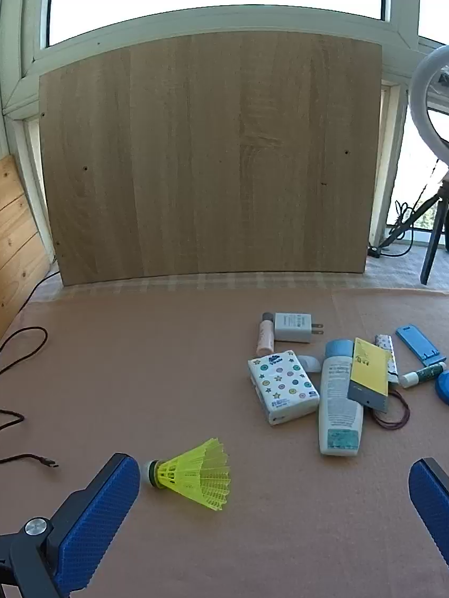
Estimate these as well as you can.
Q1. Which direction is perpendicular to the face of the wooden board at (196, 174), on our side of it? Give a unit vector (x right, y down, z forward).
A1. (-0.07, 0.43, -0.90)

